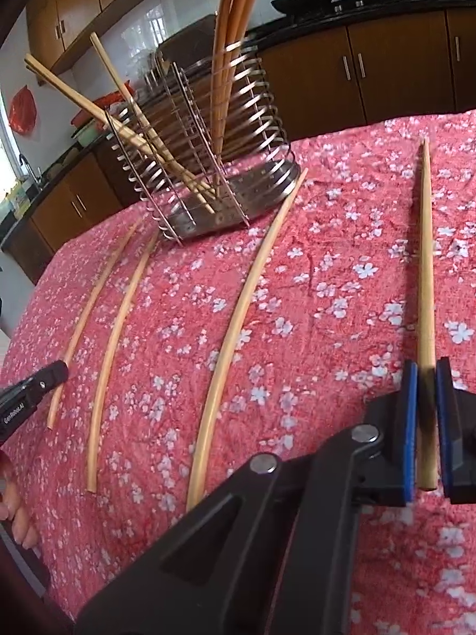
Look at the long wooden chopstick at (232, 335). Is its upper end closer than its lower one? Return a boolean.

False

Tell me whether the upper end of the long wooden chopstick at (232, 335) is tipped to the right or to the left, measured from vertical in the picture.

Right

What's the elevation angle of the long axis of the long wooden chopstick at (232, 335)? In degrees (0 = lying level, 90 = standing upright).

1 degree

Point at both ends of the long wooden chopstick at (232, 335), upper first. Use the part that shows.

(306, 168) and (193, 512)

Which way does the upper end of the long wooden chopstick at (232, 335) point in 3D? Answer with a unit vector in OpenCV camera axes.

x=0.32, y=-0.82, z=0.47

